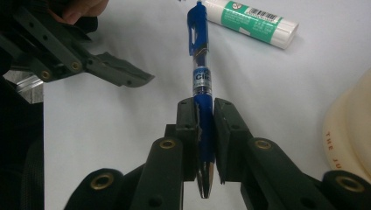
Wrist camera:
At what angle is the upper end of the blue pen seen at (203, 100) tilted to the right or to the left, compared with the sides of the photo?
4 degrees left
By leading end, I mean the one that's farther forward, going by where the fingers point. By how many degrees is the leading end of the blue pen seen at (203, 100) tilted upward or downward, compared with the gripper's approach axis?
45 degrees up
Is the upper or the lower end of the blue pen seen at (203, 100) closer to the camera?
lower
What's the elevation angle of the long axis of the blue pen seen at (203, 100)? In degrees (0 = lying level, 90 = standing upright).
1 degree
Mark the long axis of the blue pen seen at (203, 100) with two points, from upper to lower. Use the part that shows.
(196, 1) and (210, 198)
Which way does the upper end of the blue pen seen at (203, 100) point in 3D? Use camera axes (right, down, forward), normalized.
x=-0.02, y=-0.89, z=0.45
